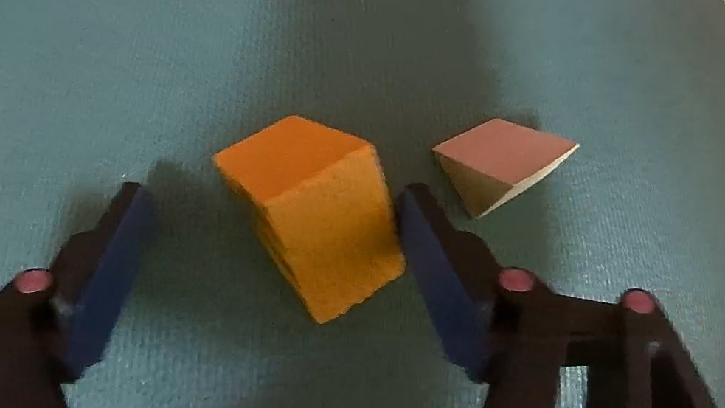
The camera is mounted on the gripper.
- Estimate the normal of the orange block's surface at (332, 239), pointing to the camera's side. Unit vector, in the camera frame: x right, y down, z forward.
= (0.51, 0.35, -0.78)
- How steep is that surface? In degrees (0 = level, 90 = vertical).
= 45°
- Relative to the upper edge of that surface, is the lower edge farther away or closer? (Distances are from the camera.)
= Farther away
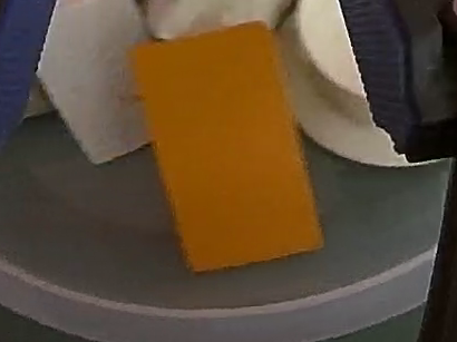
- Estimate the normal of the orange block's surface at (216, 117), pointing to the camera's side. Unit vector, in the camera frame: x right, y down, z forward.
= (-0.12, 0.42, -0.90)
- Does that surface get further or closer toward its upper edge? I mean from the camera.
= Closer
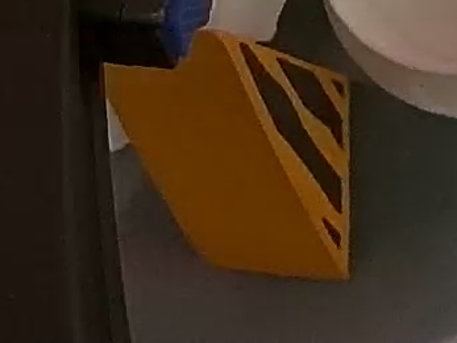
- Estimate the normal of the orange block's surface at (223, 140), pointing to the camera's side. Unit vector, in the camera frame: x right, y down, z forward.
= (-0.36, 0.64, -0.68)
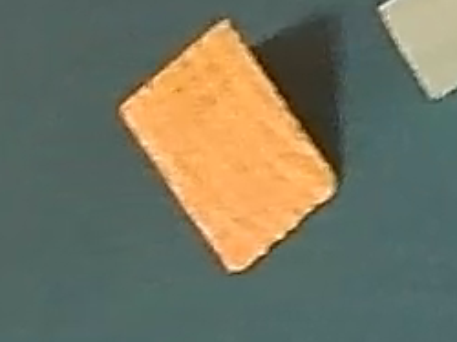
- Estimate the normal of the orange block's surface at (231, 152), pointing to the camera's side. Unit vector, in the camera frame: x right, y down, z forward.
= (-0.12, 0.01, -0.99)
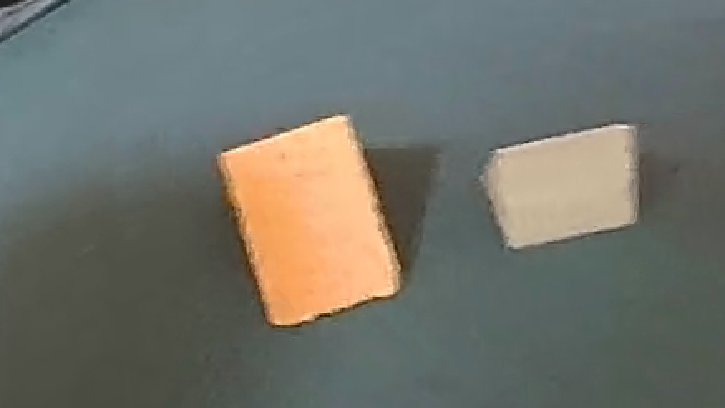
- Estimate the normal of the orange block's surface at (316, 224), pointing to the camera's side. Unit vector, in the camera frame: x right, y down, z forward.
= (0.03, -0.09, -1.00)
